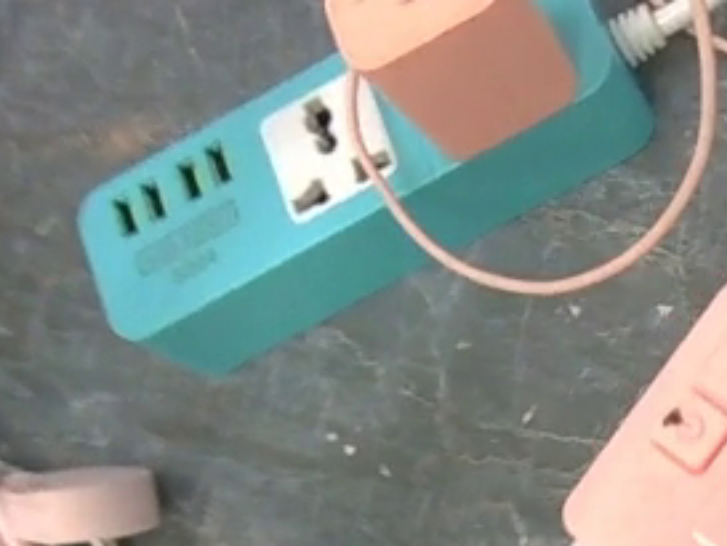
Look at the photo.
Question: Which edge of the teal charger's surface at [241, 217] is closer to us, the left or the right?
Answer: Right

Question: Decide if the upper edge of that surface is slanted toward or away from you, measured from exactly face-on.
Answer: Away

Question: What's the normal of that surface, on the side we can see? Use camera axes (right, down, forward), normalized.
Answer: (-0.53, -0.36, -0.77)

